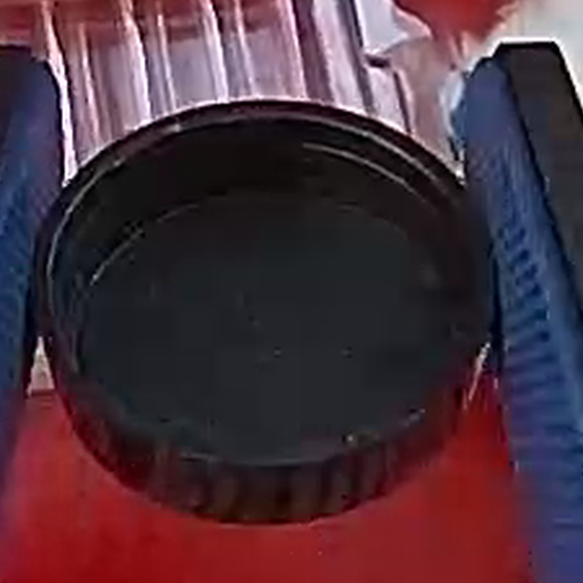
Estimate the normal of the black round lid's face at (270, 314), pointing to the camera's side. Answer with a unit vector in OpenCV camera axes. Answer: x=0.00, y=-0.54, z=-0.84
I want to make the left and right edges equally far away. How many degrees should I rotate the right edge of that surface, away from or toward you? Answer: turn it 1° away from me
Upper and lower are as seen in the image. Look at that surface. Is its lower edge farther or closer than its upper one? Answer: closer
